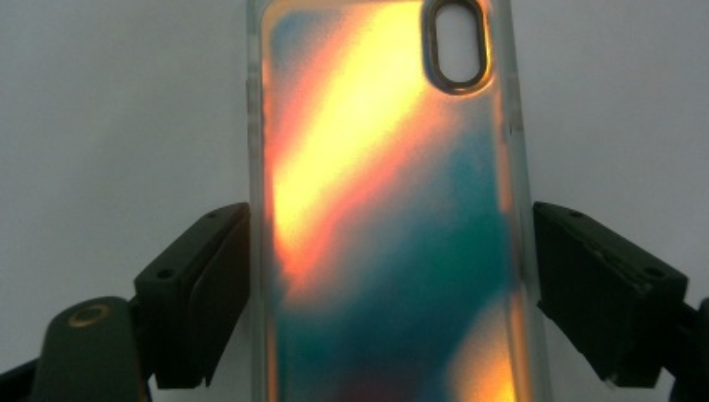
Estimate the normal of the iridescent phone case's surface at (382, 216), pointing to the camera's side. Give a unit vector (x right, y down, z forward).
[0.00, -0.12, -0.99]
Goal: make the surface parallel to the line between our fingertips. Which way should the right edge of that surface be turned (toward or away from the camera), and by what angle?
0 degrees
